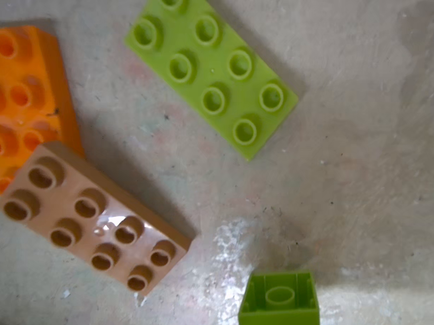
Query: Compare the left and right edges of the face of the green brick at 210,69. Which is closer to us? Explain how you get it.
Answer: Normal (right, down, forward): (-0.30, 0.07, -0.95)
Result: Right.
